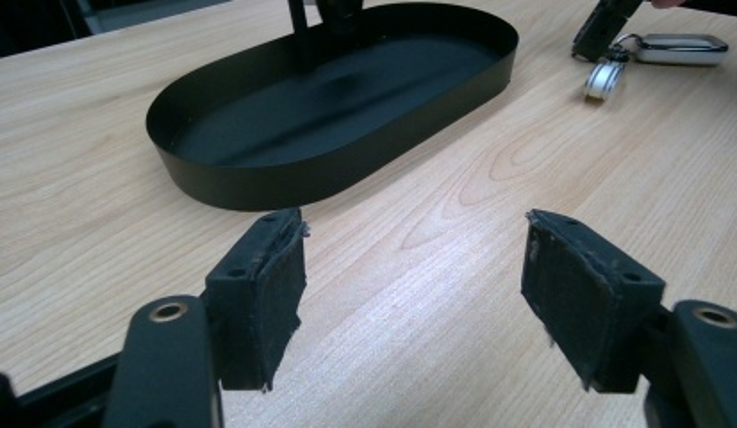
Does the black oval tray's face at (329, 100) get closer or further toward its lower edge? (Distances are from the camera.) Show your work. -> Normal (right, down, forward): x=-0.04, y=-0.70, z=-0.71
Result: closer
